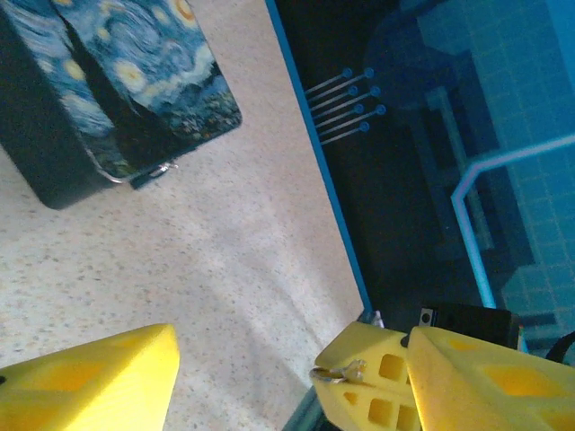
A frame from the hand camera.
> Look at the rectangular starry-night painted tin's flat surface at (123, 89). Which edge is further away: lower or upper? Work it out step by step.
Normal (right, down, forward): x=0.83, y=-0.25, z=-0.49
Result: upper
